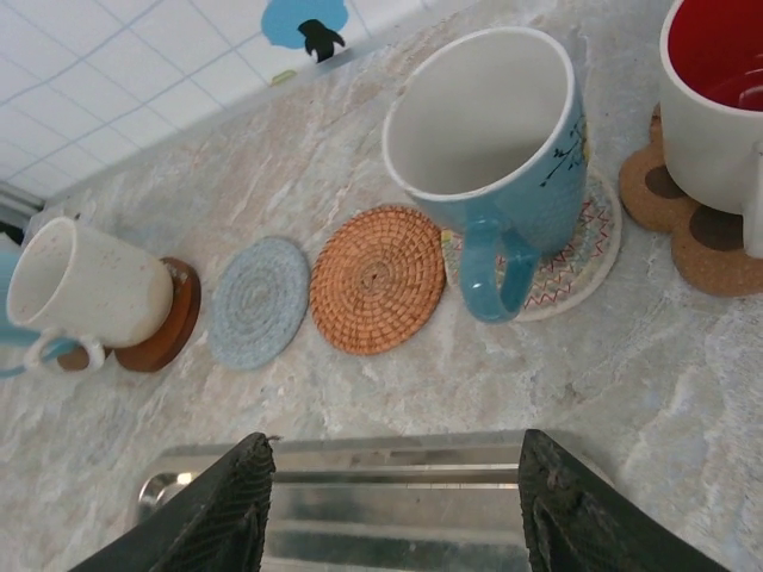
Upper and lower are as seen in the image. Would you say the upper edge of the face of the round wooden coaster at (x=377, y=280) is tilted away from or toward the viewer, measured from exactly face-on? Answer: Away
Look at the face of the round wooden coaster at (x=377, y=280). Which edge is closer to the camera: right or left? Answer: Right
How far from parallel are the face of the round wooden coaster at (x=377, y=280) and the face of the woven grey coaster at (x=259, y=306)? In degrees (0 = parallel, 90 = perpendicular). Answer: 0°
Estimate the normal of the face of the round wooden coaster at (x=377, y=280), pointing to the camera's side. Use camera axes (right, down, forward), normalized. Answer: [-0.51, -0.33, -0.80]
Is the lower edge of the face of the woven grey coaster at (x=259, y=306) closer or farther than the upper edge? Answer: Closer
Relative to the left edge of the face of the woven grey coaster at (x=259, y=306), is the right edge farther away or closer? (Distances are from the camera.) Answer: Closer
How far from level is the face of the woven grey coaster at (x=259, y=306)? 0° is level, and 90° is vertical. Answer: 0°
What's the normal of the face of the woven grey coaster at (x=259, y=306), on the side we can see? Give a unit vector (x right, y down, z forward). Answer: [-0.50, -0.33, -0.80]
